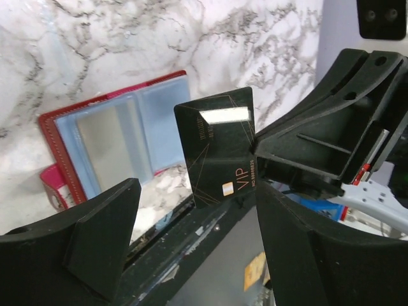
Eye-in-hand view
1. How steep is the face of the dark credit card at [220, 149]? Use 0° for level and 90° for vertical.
36°
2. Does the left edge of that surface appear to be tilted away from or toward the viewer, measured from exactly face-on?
Toward
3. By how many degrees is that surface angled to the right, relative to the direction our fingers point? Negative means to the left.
16
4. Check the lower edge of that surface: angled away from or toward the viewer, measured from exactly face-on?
Away
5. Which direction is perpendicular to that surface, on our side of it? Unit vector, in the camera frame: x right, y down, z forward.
[0.25, 0.42, -0.87]
